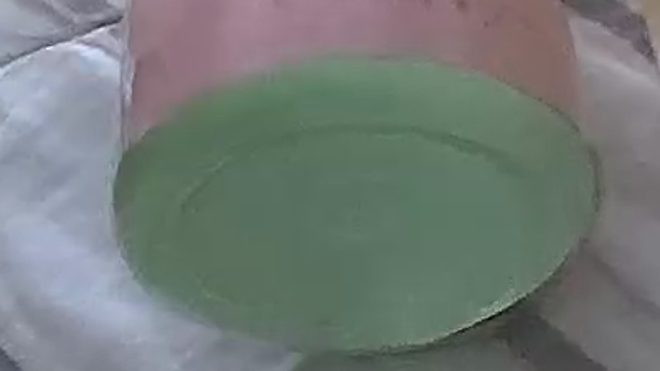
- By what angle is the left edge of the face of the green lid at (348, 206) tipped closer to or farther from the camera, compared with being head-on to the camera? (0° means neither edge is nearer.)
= 3° closer
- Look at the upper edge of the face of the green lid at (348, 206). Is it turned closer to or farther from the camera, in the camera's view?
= closer
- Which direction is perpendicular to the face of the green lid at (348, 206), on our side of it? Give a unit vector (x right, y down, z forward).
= (0.03, 0.75, -0.66)
